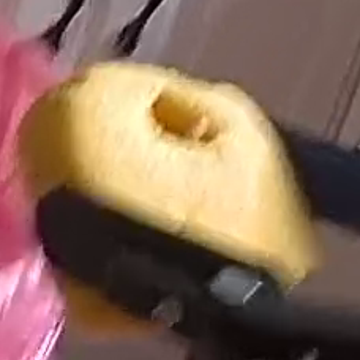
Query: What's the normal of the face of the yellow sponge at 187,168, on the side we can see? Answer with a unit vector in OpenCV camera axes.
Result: (0.55, -0.58, -0.60)
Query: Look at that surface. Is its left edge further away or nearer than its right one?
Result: Nearer.
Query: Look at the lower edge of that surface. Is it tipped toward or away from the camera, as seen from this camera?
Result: Toward.
